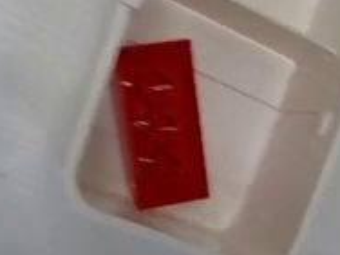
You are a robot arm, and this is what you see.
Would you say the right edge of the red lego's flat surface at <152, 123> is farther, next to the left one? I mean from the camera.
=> yes
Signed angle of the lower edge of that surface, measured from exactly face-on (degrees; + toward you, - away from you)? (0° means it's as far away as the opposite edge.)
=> 2
